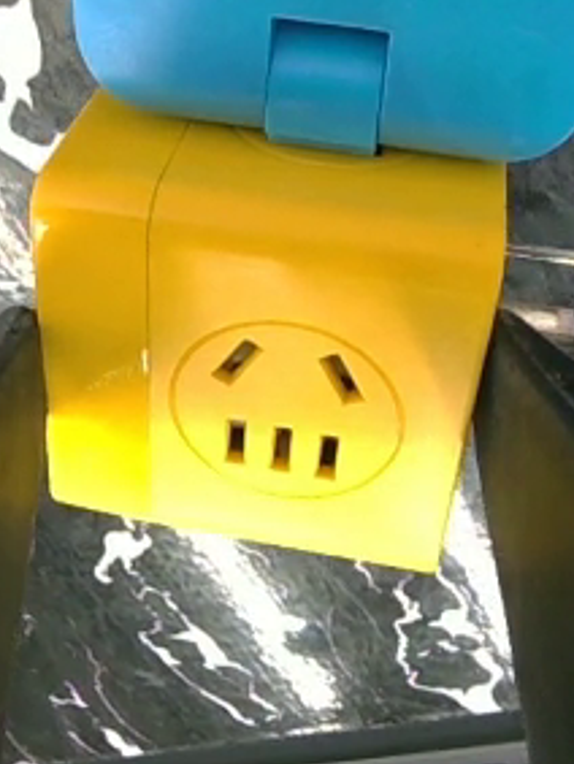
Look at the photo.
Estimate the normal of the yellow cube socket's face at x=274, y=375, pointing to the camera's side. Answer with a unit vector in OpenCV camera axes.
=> x=-0.17, y=0.65, z=-0.74
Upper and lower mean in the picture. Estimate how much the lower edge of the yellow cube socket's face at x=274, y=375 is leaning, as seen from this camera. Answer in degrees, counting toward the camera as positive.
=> -41
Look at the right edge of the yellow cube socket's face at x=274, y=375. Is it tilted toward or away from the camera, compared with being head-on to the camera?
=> Toward the camera.
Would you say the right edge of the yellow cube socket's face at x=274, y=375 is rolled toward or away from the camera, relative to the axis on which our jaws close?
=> Toward the camera.
